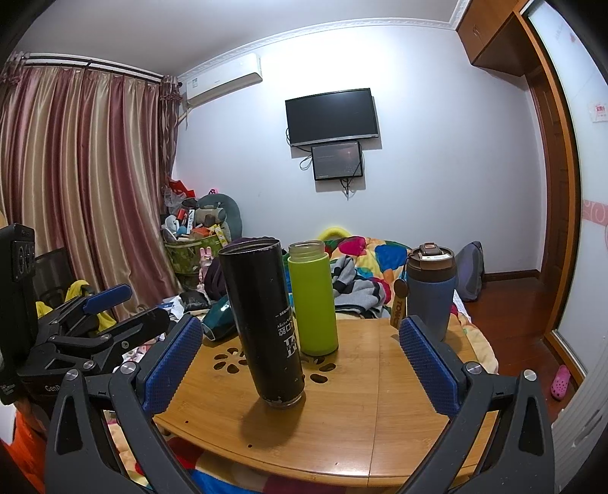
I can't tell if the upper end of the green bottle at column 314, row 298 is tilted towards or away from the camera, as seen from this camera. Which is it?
Towards.
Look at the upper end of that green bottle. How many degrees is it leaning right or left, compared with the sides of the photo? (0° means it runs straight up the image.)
Left by 6°.
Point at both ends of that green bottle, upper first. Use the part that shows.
column 307, row 241 and column 320, row 356
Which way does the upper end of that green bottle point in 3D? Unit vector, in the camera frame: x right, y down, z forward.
x=-0.12, y=-0.98, z=-0.17
